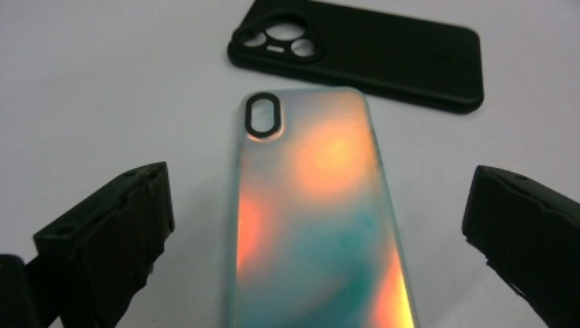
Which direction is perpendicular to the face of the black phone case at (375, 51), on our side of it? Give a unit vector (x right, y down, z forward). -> [0.02, -0.49, -0.87]
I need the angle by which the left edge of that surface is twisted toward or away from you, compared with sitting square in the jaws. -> Toward by 1 degree
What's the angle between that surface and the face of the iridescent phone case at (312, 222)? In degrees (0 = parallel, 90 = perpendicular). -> 1 degree
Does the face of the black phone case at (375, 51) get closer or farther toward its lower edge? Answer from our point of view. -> Closer
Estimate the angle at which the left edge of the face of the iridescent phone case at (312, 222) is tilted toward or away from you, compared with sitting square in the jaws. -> Toward by 1 degree
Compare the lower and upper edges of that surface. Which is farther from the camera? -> Upper
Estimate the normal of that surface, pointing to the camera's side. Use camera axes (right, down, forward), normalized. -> [0.02, -0.50, -0.87]
